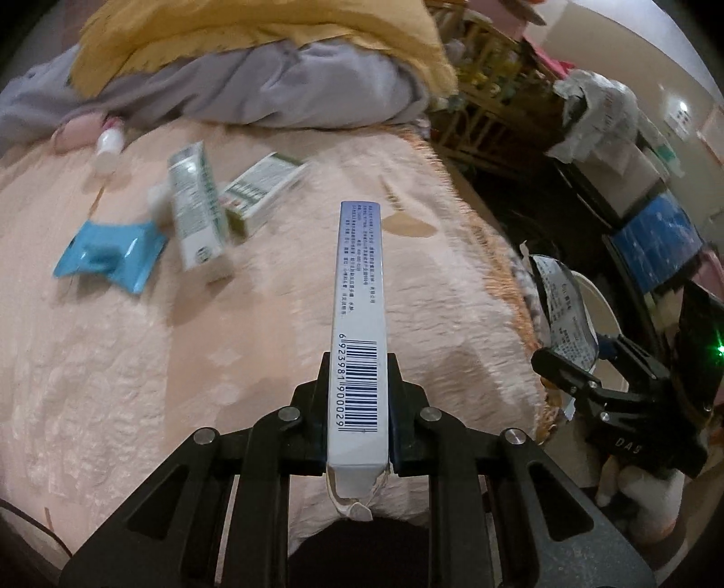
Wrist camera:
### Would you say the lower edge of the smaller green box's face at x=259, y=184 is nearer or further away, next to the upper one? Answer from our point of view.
nearer

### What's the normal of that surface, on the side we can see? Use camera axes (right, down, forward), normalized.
(0.23, -0.46, -0.86)

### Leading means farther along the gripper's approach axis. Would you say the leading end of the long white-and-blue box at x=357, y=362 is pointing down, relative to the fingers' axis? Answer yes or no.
no

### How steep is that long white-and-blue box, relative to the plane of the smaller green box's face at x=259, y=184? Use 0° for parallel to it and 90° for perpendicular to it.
2 deg

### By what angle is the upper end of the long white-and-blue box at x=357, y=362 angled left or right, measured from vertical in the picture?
right by 1 deg

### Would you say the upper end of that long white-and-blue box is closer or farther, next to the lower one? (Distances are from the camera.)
farther

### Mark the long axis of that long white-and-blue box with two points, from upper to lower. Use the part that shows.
x=360, y=201 and x=354, y=520

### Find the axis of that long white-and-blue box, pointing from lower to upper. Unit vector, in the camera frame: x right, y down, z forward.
(0.01, -0.86, 0.51)

